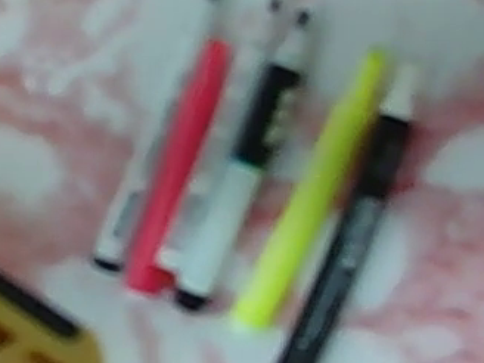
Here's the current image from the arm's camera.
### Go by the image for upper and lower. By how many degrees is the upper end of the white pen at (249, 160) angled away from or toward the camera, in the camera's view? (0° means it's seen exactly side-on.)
5 deg away

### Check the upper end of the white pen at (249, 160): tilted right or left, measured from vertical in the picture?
Right

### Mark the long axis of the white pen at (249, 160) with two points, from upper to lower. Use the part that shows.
(307, 9) and (183, 307)

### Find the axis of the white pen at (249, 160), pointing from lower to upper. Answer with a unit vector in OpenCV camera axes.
(0.38, -0.92, 0.06)

